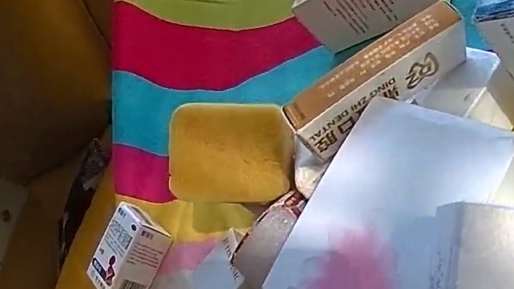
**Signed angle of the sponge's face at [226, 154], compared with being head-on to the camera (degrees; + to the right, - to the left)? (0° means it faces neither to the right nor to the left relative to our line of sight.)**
-23

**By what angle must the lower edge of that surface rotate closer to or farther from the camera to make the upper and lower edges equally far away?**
turn it closer to the camera by 2°

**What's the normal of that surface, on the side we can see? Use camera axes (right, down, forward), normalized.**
(-0.34, 0.01, -0.94)

